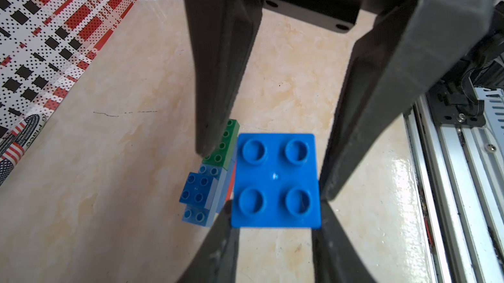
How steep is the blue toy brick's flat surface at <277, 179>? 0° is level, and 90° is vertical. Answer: 12 degrees
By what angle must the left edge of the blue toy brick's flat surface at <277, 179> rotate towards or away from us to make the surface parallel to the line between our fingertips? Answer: turn it towards us by 1 degree
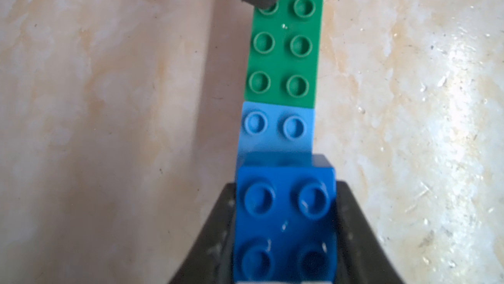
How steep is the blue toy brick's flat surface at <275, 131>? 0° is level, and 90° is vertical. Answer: 5 degrees
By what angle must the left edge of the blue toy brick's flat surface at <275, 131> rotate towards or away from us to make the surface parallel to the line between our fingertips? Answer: turn it towards us by 2 degrees
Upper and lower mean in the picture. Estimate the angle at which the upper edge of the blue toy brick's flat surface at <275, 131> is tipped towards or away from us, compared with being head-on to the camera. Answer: towards by 4 degrees
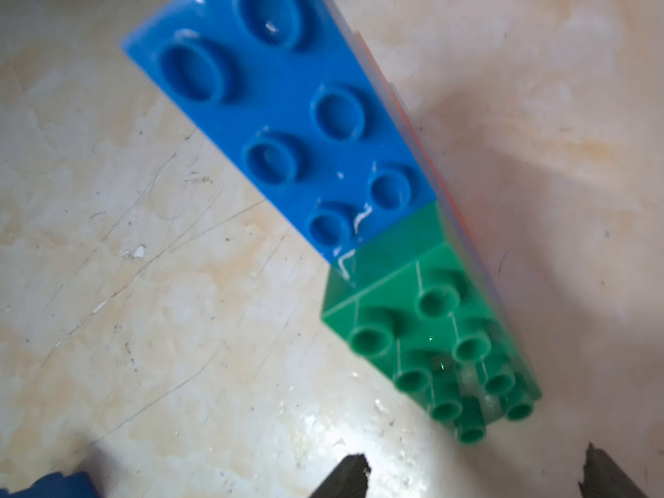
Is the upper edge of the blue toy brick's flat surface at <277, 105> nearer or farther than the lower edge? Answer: nearer
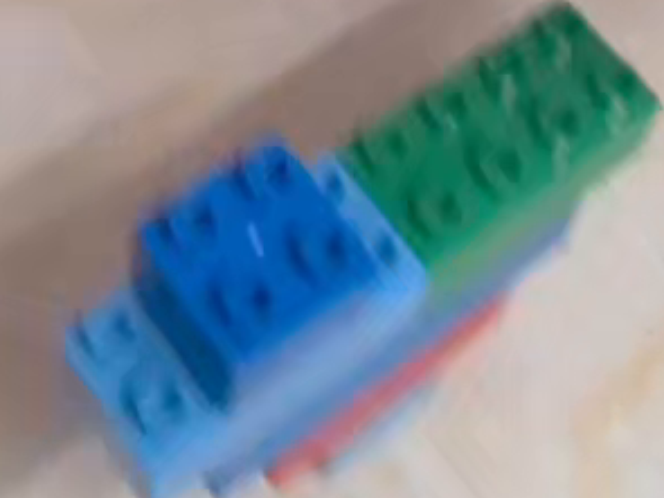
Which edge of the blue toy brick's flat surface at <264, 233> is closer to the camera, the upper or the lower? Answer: lower
